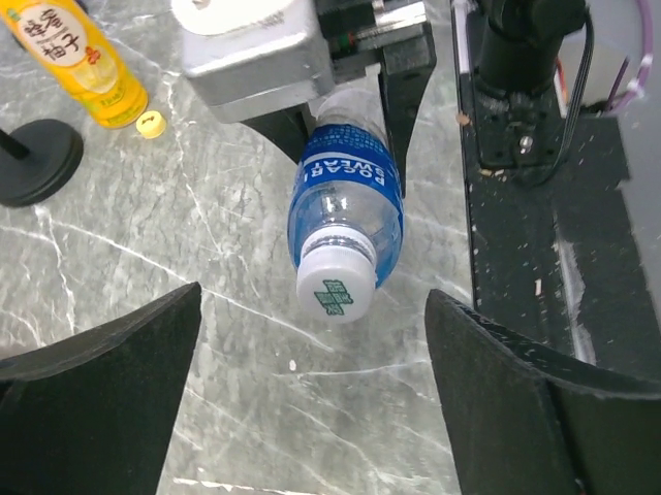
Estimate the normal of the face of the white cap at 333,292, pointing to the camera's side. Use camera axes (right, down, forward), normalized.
x=-0.11, y=0.57, z=-0.82
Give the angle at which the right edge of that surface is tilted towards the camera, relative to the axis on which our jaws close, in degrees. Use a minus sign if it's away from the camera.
6
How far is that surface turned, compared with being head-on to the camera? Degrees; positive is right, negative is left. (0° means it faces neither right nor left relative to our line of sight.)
-8
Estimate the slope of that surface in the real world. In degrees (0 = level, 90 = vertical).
60°
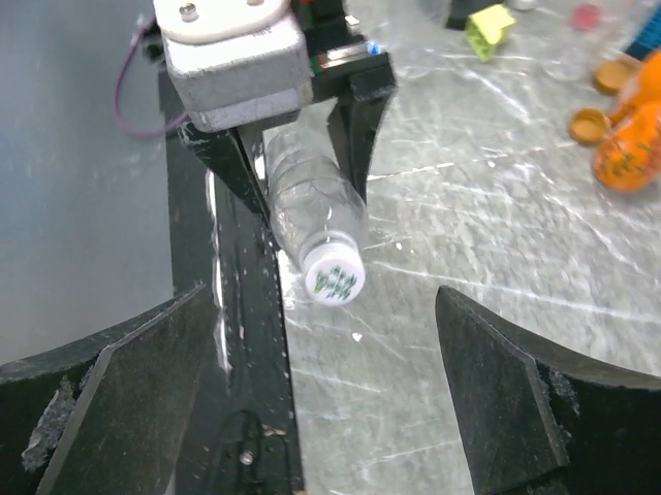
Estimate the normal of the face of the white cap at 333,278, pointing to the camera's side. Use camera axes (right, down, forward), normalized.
x=0.12, y=0.42, z=-0.90
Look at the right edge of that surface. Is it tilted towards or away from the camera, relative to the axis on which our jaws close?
away
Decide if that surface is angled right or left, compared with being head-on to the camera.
right
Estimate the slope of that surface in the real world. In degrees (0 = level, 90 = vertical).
42°
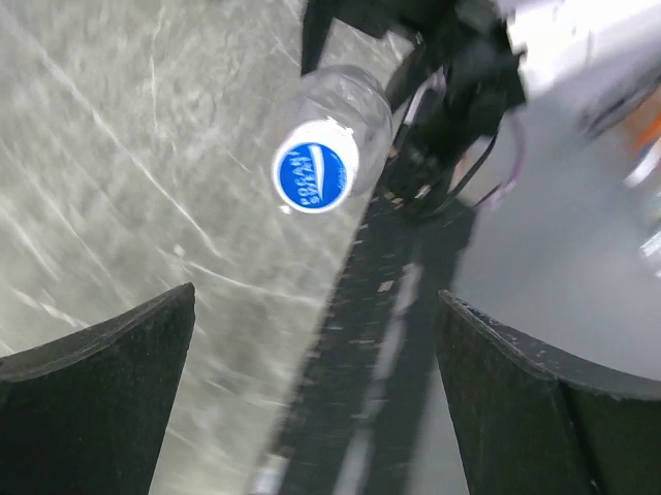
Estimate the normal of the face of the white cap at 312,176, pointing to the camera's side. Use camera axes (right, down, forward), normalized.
x=-0.11, y=0.45, z=-0.89
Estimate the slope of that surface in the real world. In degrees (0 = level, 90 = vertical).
58°
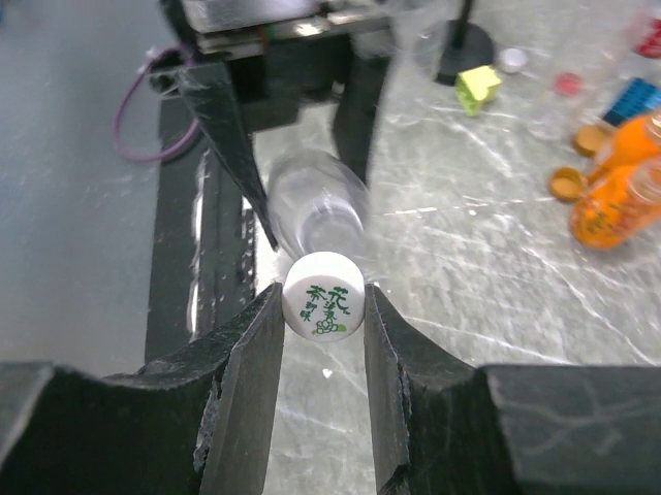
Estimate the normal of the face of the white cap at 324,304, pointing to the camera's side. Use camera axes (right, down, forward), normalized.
x=-0.02, y=0.43, z=-0.90
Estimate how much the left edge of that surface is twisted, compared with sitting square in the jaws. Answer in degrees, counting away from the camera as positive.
-1
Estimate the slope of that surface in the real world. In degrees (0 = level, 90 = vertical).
47°
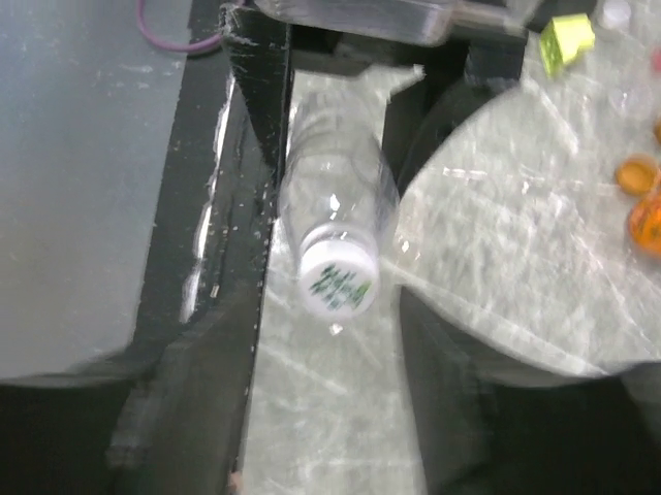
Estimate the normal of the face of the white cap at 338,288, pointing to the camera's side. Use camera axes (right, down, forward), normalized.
x=0.02, y=0.53, z=-0.85
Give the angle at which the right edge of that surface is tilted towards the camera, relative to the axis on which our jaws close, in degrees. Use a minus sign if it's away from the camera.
-3
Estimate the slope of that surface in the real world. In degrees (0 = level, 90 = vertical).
44°
